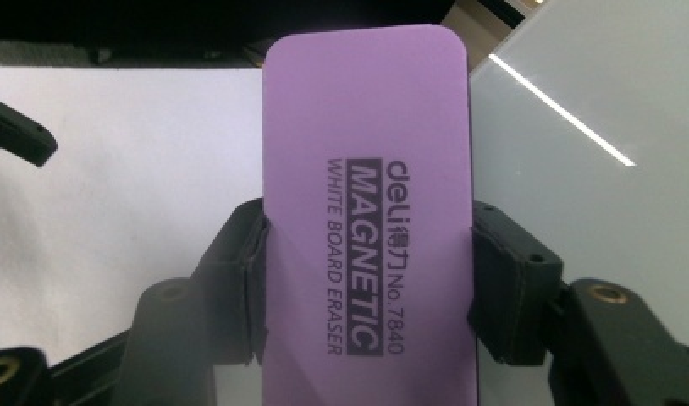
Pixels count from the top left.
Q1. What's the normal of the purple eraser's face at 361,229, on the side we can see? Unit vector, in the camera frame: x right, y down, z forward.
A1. x=-0.09, y=-0.03, z=-1.00

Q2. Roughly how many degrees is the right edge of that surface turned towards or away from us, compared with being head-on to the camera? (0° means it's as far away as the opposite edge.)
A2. Towards by 2 deg.

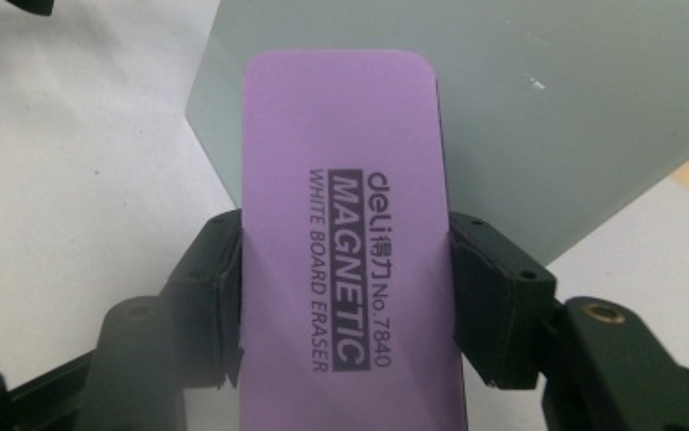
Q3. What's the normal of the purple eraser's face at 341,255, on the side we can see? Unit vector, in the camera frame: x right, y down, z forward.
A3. x=0.05, y=-0.13, z=-0.99

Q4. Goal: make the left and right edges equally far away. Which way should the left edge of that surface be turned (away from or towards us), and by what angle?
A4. Turn it away from us by 3 deg.

